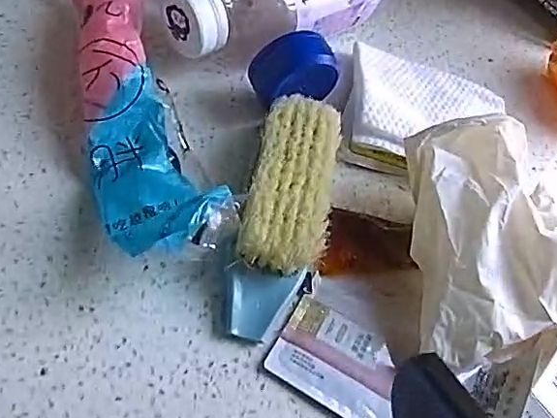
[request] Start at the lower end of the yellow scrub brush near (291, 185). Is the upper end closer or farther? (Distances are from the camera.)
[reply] farther
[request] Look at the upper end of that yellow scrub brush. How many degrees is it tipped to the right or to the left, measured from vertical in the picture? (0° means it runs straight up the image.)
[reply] right by 10°
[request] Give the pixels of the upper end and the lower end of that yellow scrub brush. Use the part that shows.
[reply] (305, 97) and (275, 272)
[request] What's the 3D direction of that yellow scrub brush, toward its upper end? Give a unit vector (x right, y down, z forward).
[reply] x=0.15, y=-0.81, z=0.56
